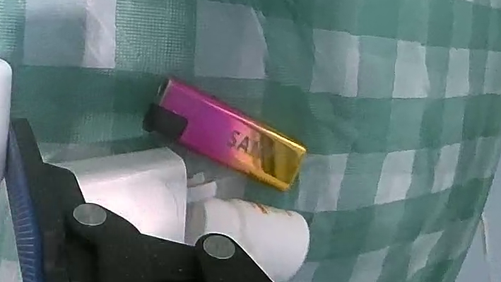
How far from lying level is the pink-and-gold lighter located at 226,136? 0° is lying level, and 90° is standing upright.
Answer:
1°
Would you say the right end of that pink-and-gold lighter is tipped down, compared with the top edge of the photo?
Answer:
yep
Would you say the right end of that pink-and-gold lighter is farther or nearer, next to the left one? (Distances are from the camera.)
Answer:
farther
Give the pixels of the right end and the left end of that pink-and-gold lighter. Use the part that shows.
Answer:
297,173 and 153,98
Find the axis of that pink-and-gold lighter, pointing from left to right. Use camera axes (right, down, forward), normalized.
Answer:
(0.74, 0.38, 0.56)
